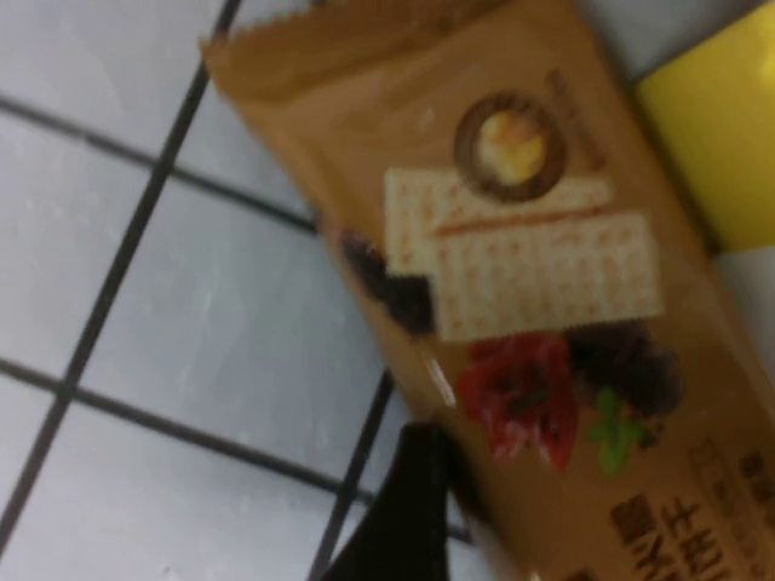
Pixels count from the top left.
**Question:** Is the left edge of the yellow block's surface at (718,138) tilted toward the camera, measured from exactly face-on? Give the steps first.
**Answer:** Normal (right, down, forward): (-0.80, 0.44, -0.40)
Result: No

